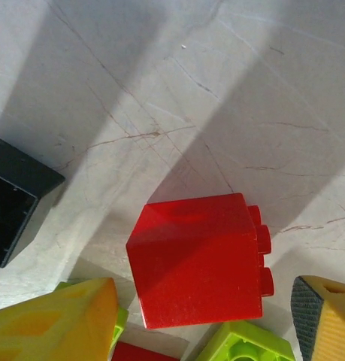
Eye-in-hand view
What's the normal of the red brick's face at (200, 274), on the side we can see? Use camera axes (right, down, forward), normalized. [-0.11, 0.28, -0.95]
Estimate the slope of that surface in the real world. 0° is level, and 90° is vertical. 2°
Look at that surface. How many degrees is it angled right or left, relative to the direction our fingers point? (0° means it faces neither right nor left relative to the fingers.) 1° left
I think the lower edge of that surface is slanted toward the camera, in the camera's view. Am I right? No
